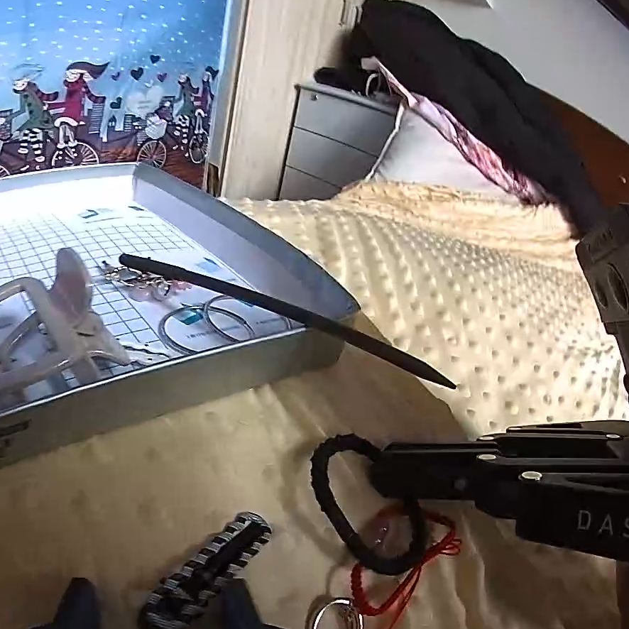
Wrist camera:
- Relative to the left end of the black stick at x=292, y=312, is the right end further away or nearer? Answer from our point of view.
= Nearer.
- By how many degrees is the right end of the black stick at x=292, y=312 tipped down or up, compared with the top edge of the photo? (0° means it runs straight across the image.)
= 21 degrees down.
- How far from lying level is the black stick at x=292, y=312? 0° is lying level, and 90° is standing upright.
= 12 degrees.
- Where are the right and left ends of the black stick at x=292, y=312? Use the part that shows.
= x=455, y=388 and x=119, y=258
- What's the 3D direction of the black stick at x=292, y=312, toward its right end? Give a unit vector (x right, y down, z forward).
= (0.86, 0.32, -0.40)
